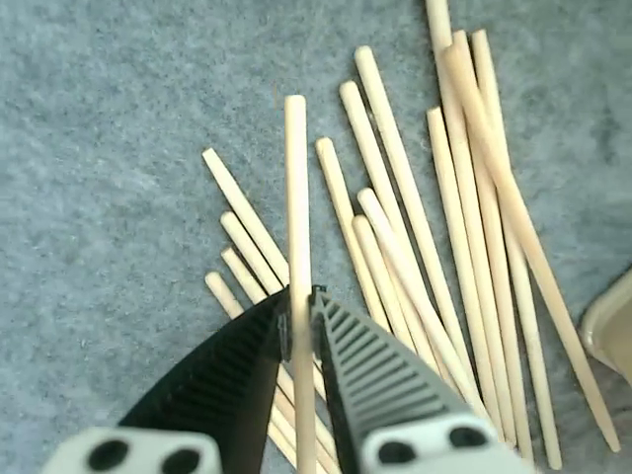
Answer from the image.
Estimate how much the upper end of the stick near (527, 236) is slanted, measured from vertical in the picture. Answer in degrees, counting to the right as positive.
-22
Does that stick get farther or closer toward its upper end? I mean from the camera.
closer
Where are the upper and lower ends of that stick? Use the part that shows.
(449, 47) and (614, 452)
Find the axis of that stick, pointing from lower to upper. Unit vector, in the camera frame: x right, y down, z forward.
(-0.50, -0.80, -0.34)
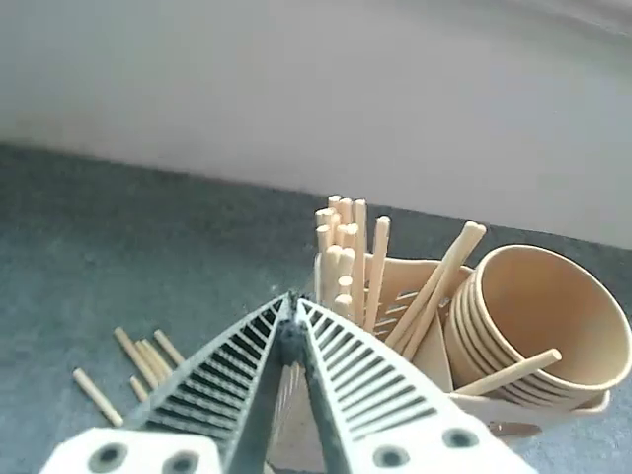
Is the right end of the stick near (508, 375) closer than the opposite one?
yes
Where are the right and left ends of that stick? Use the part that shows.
(560, 353) and (458, 396)
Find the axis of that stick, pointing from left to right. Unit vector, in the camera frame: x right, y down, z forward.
(0.61, -0.55, -0.58)
